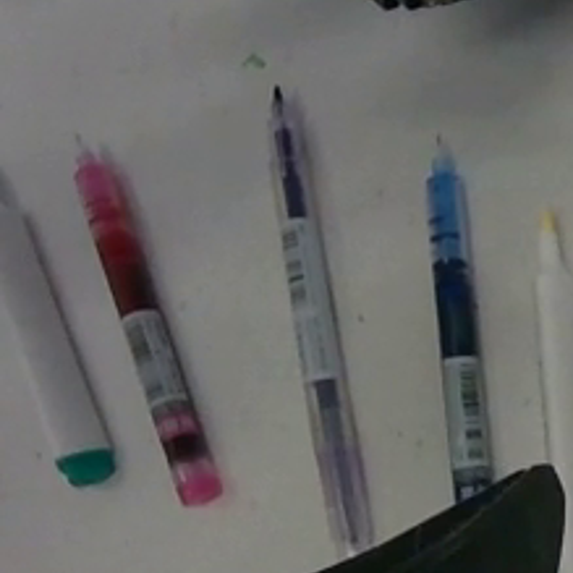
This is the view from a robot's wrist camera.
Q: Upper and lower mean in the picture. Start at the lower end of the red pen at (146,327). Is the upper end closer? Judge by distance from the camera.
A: no
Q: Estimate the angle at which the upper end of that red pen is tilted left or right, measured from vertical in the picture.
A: 18 deg left
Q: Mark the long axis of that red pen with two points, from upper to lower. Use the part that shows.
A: (84,141) and (204,503)
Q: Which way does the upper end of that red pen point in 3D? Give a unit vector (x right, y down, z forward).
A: [-0.27, -0.84, 0.48]
